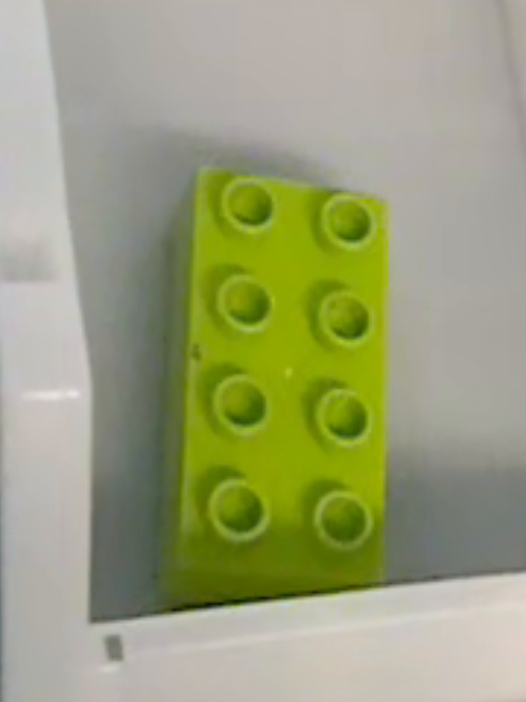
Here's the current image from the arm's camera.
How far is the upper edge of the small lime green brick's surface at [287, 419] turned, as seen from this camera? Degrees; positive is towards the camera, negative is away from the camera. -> -17
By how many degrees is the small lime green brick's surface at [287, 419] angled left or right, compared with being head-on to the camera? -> 15° right
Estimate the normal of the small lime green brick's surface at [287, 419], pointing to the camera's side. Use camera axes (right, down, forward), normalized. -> (0.24, -0.31, -0.92)
